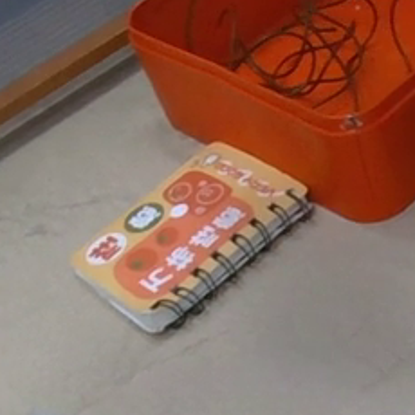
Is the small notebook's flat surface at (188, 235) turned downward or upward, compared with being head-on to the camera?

up

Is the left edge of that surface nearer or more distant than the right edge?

more distant

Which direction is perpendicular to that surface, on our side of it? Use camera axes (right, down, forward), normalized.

[-0.37, -0.73, -0.57]

